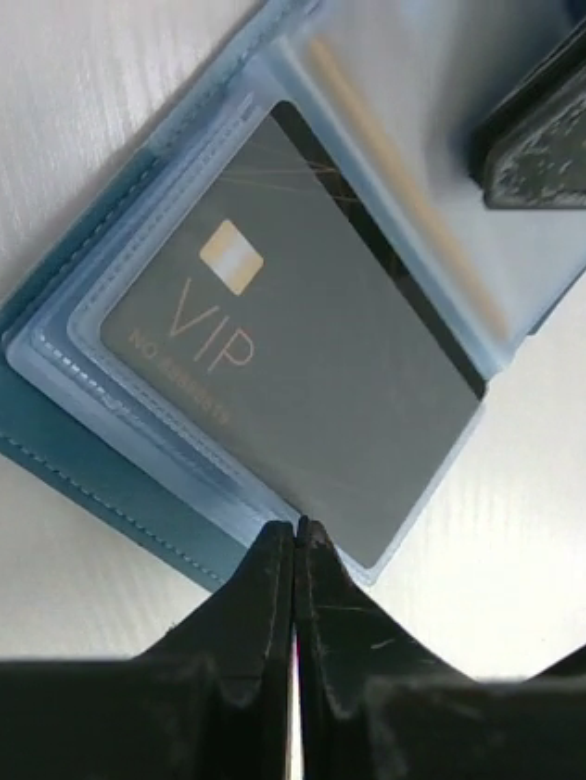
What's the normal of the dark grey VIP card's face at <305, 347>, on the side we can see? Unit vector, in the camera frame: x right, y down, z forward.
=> x=0.48, y=0.23, z=-0.85
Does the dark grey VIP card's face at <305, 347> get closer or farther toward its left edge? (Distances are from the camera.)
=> closer
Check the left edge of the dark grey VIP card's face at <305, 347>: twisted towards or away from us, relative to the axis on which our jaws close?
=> towards us
